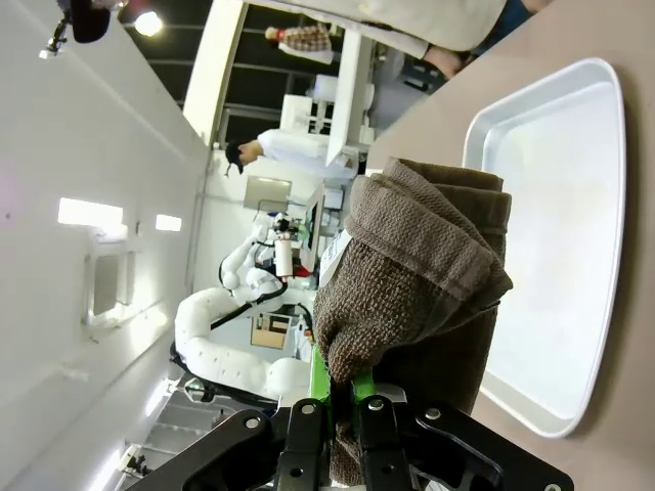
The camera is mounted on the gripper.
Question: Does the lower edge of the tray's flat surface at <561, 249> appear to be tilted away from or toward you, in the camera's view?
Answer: toward

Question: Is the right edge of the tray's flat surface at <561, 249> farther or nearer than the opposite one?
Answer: nearer

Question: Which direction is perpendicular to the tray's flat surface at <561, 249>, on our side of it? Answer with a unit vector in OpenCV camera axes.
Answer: [-0.98, -0.13, -0.15]

